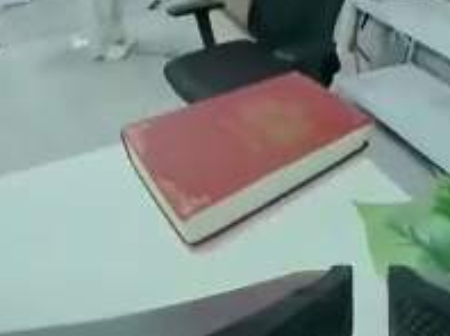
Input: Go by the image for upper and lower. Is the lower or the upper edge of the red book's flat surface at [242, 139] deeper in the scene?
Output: The upper edge
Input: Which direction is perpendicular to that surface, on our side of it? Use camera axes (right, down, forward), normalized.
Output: x=-0.06, y=-0.74, z=-0.67
